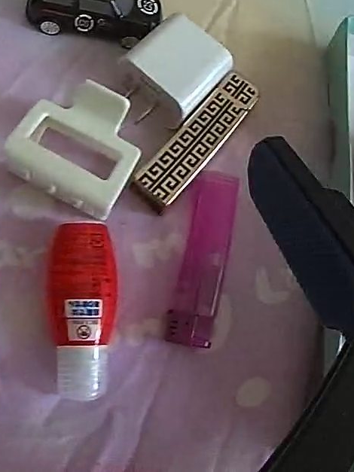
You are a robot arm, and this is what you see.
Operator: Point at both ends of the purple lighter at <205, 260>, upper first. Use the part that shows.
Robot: <221, 173> and <183, 346>
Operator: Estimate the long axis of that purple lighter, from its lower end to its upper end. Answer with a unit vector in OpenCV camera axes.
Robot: [0.19, -0.95, 0.26]
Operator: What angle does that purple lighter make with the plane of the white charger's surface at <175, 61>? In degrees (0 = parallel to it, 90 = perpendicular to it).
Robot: 2 degrees
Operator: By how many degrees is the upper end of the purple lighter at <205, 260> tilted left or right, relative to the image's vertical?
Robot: 12 degrees right
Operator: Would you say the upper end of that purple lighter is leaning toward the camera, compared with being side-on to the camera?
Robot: no
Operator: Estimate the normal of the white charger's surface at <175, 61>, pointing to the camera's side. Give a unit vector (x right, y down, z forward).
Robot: [0.28, -0.17, -0.94]
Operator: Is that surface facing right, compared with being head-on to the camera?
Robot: yes
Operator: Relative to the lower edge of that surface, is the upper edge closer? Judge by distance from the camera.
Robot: no
